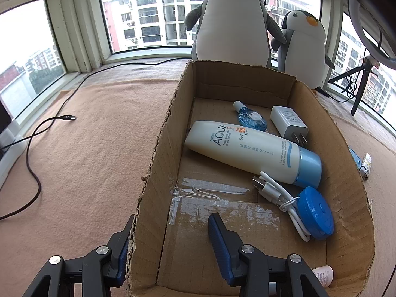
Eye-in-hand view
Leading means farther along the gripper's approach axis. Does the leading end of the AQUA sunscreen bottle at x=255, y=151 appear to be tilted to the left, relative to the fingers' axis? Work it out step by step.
Ends: left x=186, y=132; right x=321, y=176
Axis, right to left (right, down, forward): [-0.93, -0.26, 0.25]
Fingers: [-0.14, -0.11, 0.98]
Result: yes

